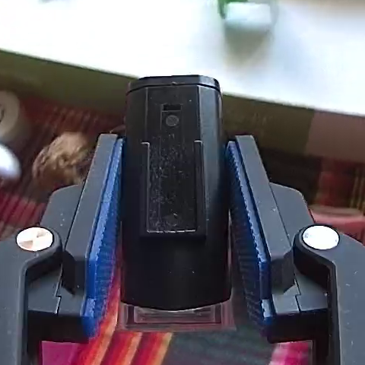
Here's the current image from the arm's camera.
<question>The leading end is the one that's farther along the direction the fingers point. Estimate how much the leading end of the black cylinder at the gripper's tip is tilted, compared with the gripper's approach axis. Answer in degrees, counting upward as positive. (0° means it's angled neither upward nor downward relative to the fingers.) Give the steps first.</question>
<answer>Ends: upper 178,75; lower 170,310
Axis, lower to upper (right, down, forward): [0.03, -0.97, 0.24]
Fingers: [-0.02, -0.55, 0.84]
Result: 43</answer>
